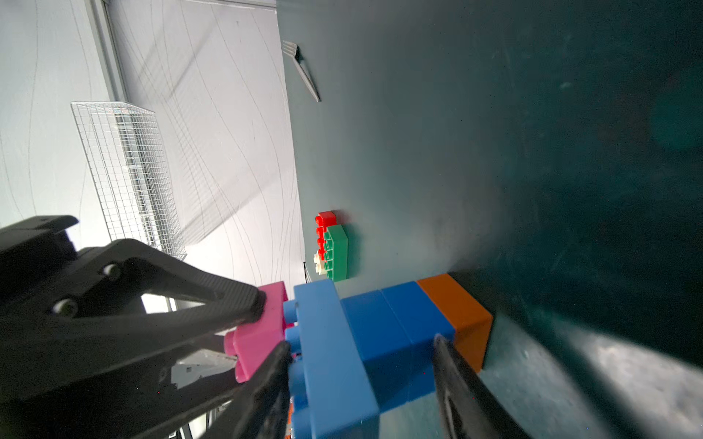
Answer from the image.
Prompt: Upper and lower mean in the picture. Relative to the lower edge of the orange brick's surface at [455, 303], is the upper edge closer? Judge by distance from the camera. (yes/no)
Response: no

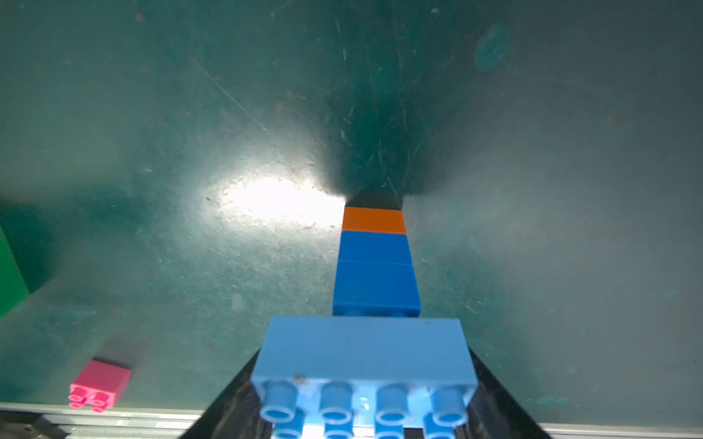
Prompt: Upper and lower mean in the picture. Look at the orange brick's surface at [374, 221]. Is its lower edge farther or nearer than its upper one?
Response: nearer

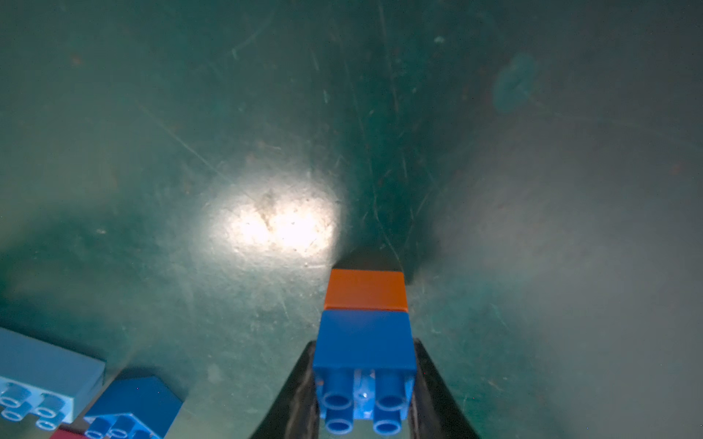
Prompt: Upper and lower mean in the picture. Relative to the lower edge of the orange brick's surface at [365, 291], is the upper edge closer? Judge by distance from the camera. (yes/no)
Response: no

